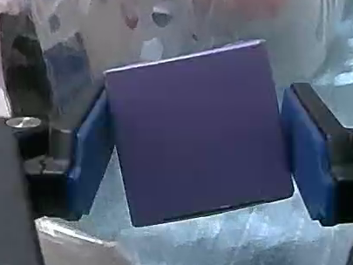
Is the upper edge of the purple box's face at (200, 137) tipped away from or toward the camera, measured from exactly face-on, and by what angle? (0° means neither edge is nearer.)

toward the camera by 4°

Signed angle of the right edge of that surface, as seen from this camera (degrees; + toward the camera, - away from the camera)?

2

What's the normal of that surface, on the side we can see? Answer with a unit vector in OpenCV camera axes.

(-0.08, 0.07, -0.99)

